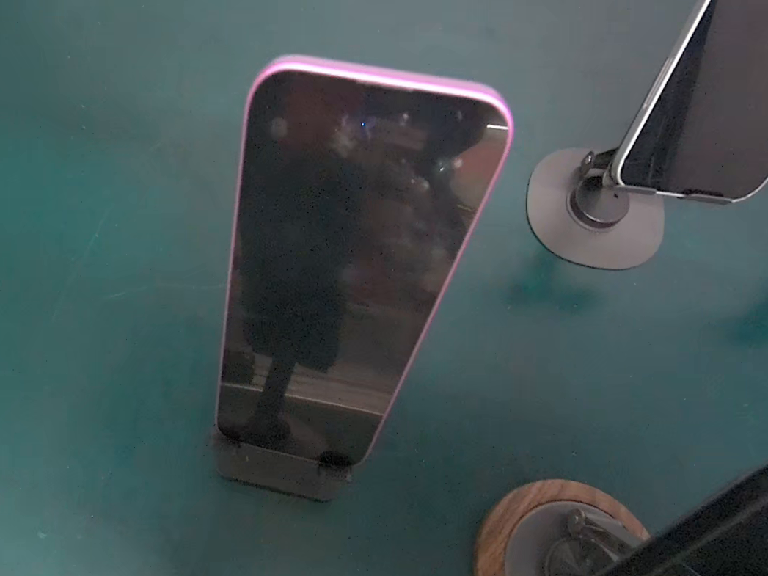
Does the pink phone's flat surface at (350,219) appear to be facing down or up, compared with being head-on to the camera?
Down

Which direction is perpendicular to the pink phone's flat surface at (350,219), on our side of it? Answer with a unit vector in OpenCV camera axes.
[0.01, 0.58, -0.81]

